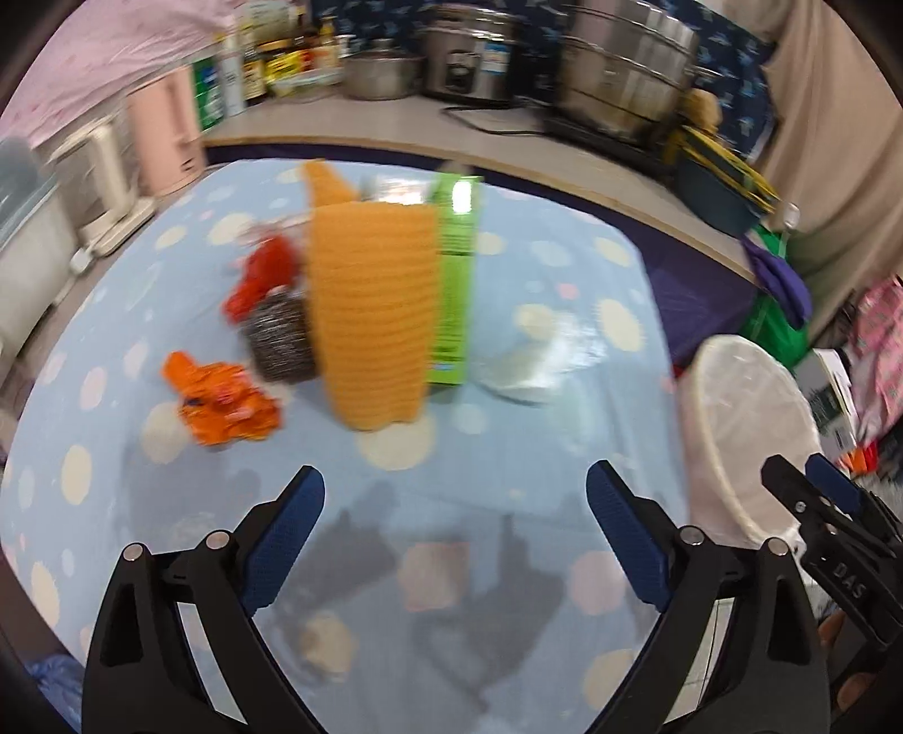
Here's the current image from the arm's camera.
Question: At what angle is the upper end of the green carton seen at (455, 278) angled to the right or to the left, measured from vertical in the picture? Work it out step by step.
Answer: Ends: upper (461, 173); lower (449, 384)
Result: Right by 3 degrees

